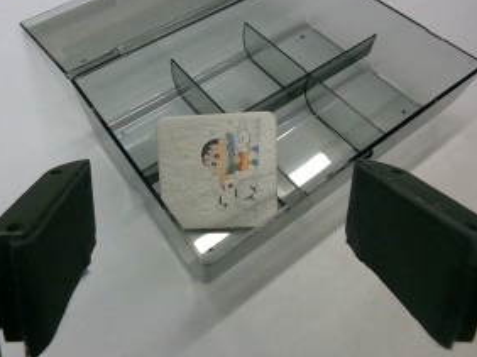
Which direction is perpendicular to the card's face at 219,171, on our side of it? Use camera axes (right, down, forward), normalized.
(0.11, 0.25, -0.96)
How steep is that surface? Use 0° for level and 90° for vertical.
44 degrees
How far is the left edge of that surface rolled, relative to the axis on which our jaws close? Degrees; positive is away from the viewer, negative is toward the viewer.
1
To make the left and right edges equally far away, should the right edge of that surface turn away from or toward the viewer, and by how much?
turn it toward the viewer by 4 degrees
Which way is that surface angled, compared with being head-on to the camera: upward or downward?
downward
